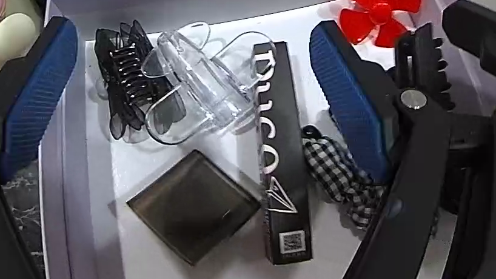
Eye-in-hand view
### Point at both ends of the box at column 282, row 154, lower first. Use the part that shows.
column 288, row 264 and column 270, row 42

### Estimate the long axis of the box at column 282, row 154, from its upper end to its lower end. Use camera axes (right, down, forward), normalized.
x=0.07, y=0.99, z=-0.14

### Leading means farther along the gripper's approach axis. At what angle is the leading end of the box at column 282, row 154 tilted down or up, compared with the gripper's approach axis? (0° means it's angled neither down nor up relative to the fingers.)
up by 33 degrees

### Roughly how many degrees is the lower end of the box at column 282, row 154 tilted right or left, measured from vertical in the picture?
right by 5 degrees

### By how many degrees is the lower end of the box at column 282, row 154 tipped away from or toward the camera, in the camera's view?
toward the camera by 6 degrees

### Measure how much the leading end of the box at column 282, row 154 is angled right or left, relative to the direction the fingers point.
0 degrees

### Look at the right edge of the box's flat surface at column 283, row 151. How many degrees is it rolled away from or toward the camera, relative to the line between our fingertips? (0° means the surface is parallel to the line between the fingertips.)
toward the camera by 6 degrees

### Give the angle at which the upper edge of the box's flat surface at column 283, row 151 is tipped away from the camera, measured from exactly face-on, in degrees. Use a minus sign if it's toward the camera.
7

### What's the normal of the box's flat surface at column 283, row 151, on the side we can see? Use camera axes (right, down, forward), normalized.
x=0.05, y=-0.15, z=-0.99

